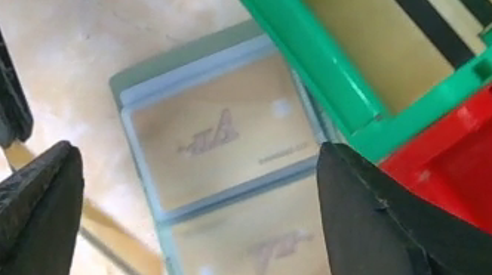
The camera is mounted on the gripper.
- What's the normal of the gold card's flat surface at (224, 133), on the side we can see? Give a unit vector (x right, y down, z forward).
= (-0.19, -0.07, -0.98)
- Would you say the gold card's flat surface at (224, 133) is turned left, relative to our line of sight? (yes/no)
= Yes
